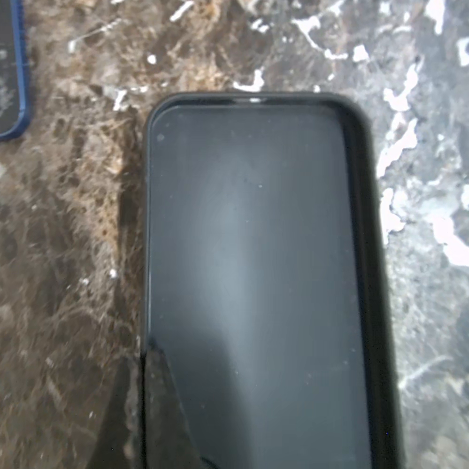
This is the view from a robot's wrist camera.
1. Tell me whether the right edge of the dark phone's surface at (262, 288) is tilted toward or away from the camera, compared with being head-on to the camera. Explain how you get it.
Normal (right, down, forward): (0.15, 0.07, -0.99)
Result: away from the camera
